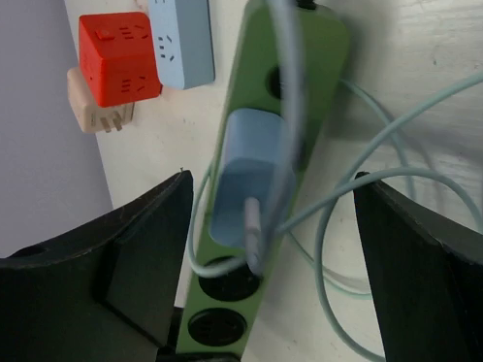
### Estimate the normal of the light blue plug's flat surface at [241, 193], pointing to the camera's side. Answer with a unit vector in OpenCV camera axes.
(-0.04, 0.44, -0.90)

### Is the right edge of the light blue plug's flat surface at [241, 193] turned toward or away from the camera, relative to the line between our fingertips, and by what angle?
3° away

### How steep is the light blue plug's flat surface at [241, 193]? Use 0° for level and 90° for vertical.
53°

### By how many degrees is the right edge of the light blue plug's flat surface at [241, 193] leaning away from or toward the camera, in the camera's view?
2° toward

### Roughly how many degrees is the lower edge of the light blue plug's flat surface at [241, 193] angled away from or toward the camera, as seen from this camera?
28° away

